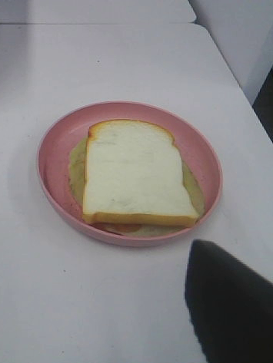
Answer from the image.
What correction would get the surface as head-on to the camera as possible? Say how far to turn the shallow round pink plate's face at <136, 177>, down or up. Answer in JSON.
{"turn": "down", "degrees": 40}
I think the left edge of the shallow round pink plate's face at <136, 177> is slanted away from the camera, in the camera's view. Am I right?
No.
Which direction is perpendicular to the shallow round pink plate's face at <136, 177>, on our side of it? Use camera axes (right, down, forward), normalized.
[0.17, -0.62, -0.77]
